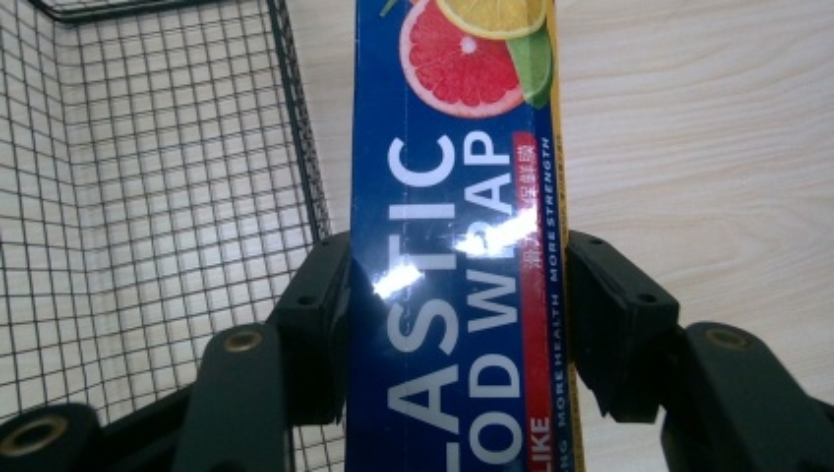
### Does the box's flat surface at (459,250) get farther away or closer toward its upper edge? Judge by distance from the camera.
farther away

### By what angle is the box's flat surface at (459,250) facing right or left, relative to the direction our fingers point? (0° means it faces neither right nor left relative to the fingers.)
left by 1 deg

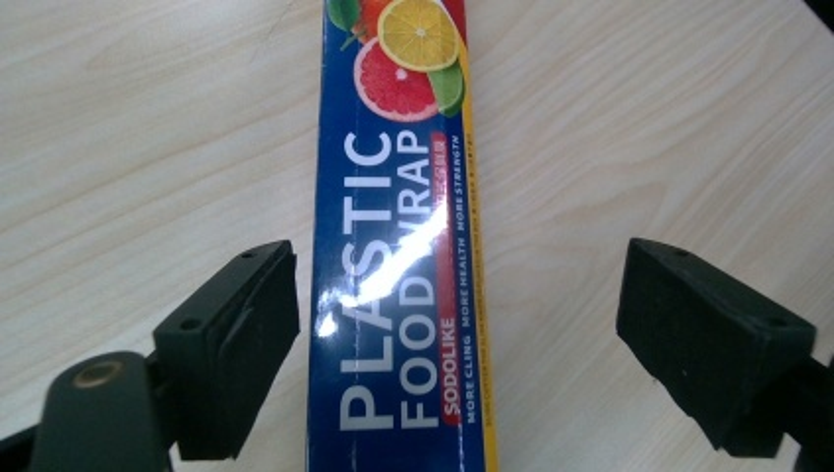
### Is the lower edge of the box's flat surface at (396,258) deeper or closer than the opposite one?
closer

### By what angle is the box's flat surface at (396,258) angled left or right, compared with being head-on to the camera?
right by 4 deg

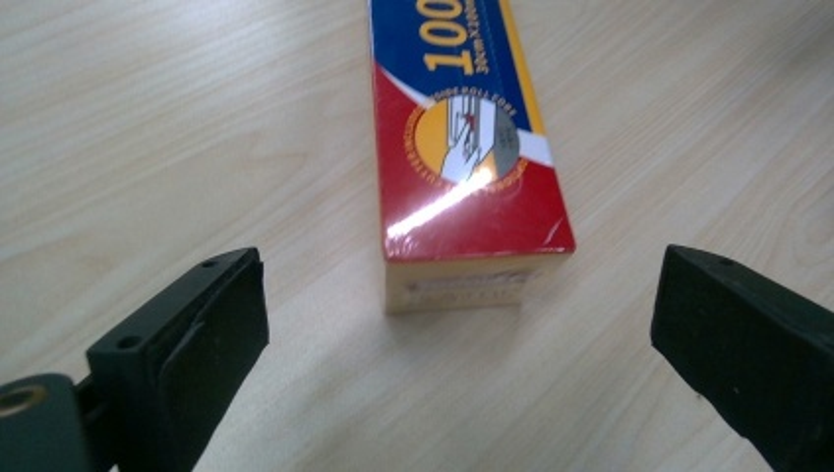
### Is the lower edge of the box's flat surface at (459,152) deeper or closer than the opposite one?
closer

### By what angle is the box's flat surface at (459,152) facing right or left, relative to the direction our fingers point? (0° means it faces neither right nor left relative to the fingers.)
right by 8 deg

